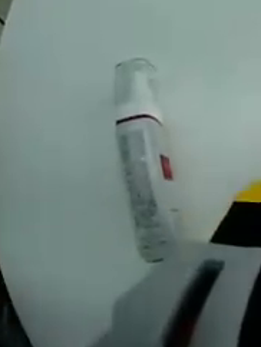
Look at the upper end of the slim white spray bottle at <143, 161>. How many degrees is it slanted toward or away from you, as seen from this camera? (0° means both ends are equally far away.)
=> away from me by 15°
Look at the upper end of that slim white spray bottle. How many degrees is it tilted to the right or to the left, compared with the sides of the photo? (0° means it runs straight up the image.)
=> to the left by 9°
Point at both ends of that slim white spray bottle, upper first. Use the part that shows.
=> <136, 59> and <169, 260>
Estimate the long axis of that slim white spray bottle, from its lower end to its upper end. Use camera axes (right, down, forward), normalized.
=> x=-0.10, y=-0.97, z=0.21
